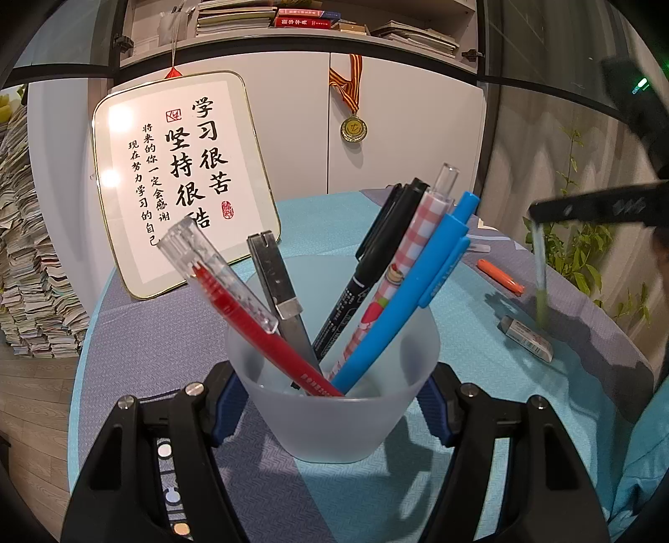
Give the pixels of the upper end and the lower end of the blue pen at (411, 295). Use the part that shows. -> (475, 195) and (337, 388)
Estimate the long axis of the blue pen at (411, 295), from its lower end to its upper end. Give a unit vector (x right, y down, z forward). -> [0.42, -0.79, -0.45]
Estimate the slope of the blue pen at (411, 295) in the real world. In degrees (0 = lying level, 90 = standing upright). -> 66 deg
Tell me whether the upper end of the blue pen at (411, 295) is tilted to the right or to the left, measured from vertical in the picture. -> To the right
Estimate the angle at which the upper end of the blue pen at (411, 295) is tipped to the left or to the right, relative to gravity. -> To the right by 20 deg
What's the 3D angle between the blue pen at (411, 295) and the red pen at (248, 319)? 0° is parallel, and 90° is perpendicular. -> 52 deg
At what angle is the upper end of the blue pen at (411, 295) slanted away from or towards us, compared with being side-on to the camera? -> Towards us by 28 deg
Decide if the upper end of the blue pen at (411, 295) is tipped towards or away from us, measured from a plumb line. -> Away from us
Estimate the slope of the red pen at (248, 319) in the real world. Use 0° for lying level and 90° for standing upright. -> 60 deg
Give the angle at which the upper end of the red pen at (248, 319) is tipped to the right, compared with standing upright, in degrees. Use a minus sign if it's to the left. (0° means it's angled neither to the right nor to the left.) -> -27
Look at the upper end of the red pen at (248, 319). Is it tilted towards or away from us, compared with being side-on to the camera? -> Towards us
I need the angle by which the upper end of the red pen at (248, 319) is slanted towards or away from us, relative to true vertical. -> Away from us by 14 deg
